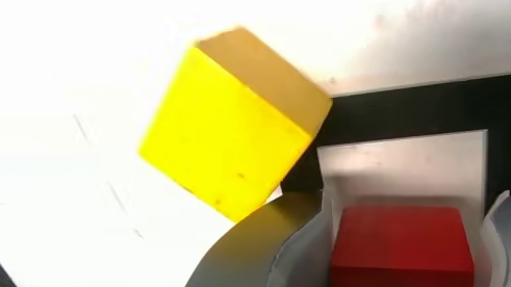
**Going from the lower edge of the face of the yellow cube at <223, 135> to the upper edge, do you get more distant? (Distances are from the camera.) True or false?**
False

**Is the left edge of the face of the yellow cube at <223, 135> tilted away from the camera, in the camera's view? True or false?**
True

